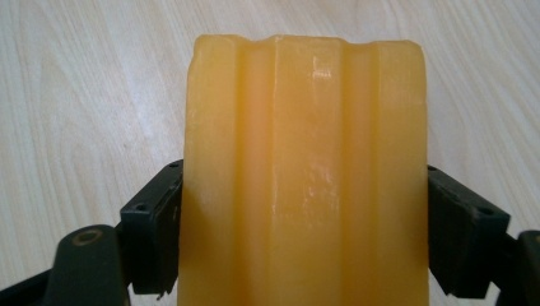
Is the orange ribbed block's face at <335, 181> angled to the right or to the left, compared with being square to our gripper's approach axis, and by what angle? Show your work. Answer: Normal (right, down, forward): x=0.07, y=-0.03, z=-1.00
Fingers: x=-0.01, y=-0.31, z=0.95
Result: 4 deg right
